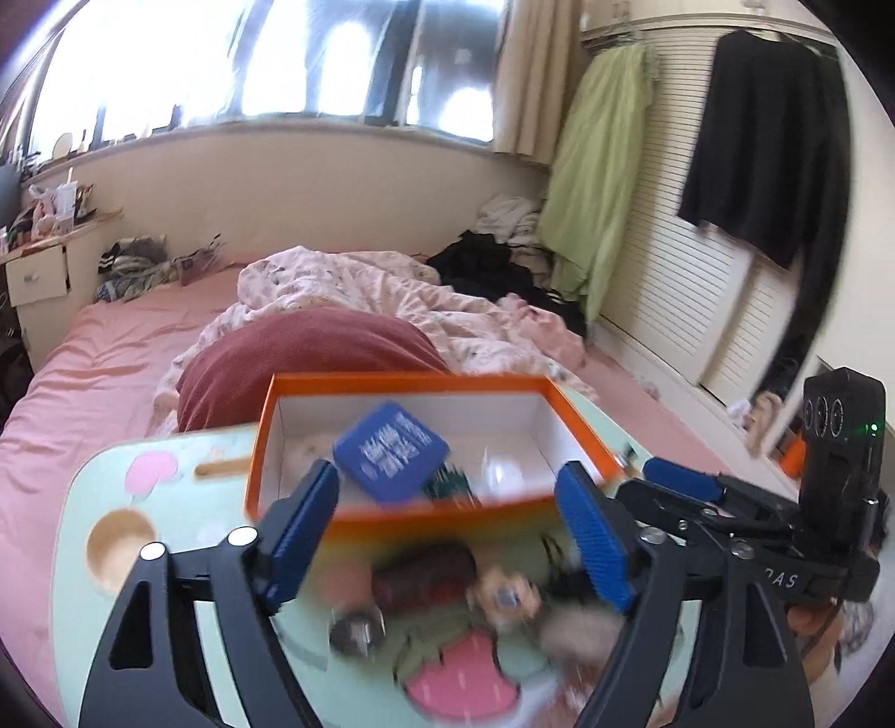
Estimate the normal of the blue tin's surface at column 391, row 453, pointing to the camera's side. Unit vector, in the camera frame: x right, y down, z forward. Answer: (0.20, -0.65, -0.73)
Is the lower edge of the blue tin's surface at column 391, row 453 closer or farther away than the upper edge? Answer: Closer.
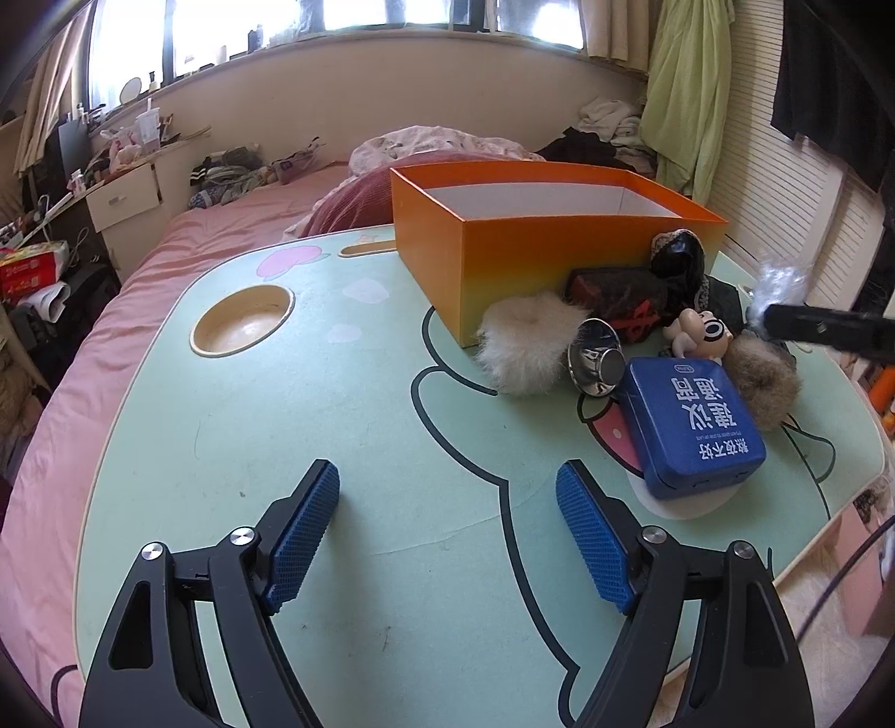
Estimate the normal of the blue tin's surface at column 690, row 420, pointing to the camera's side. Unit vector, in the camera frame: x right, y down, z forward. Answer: (-0.03, -0.72, -0.70)
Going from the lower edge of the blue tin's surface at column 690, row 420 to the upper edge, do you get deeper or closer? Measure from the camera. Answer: Deeper.
